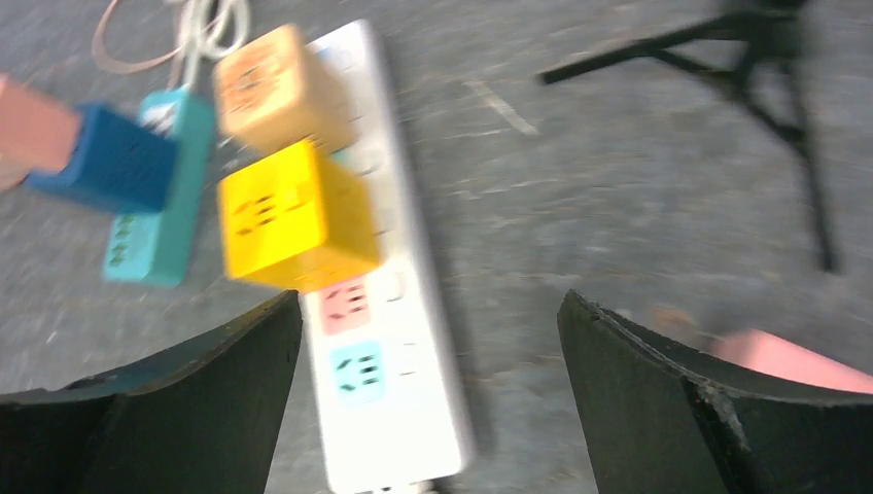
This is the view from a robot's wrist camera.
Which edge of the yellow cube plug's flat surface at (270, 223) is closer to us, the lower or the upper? Lower
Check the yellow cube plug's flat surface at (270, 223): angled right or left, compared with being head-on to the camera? Left
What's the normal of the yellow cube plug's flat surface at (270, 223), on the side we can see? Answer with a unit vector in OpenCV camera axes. [-0.35, -0.24, -0.91]
